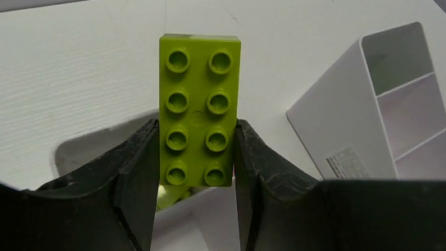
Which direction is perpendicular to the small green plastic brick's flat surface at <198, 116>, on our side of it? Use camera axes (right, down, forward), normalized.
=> [0.04, 0.29, -0.96]
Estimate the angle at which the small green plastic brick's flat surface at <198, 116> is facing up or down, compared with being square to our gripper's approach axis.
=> Up by 40°
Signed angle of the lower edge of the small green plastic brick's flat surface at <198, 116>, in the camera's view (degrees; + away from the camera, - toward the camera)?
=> 15
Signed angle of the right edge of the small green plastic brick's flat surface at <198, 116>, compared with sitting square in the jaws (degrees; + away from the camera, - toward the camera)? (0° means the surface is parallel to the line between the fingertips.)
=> 1
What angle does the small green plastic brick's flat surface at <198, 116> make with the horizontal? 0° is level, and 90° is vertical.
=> 45°
